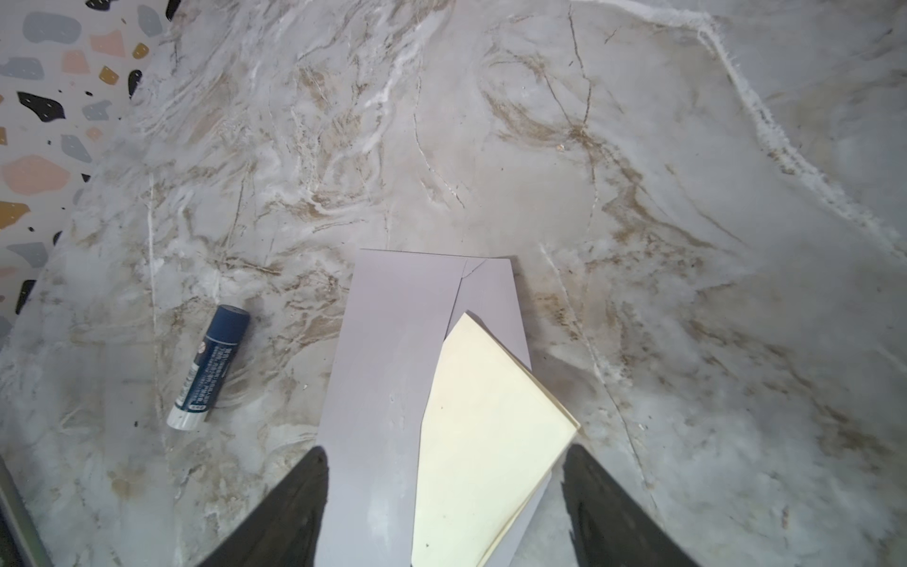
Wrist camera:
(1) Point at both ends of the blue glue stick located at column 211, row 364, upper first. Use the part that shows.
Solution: column 236, row 307 and column 183, row 430
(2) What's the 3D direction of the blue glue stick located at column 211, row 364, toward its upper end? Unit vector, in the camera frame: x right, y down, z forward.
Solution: x=0.36, y=-0.93, z=0.11
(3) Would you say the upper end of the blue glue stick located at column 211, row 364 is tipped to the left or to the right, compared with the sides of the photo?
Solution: Right.
